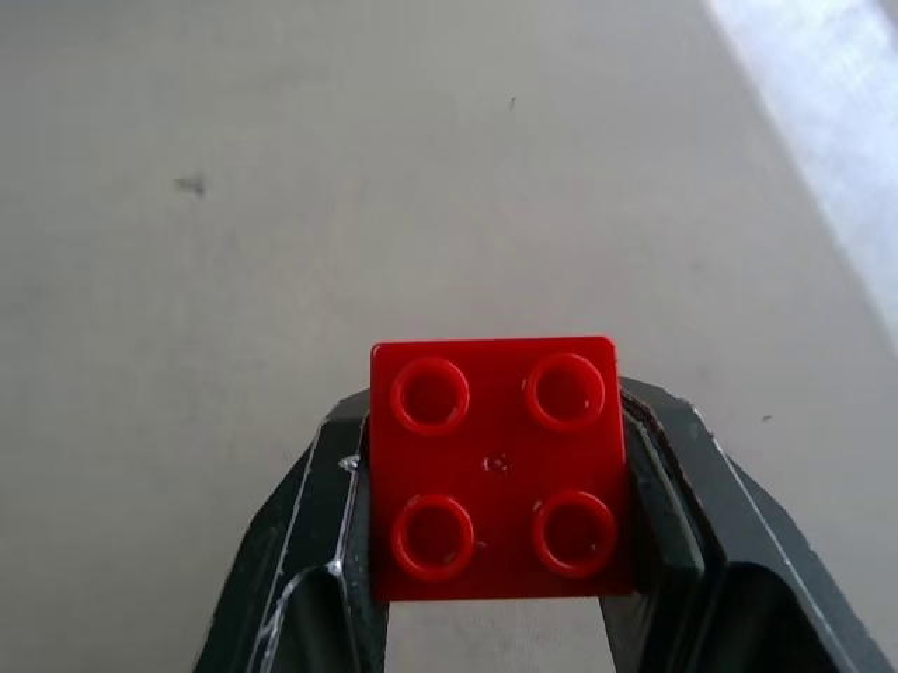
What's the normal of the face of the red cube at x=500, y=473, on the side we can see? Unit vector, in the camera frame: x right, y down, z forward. [-0.03, -0.14, -0.99]
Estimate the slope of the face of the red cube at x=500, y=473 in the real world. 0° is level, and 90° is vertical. 14 degrees
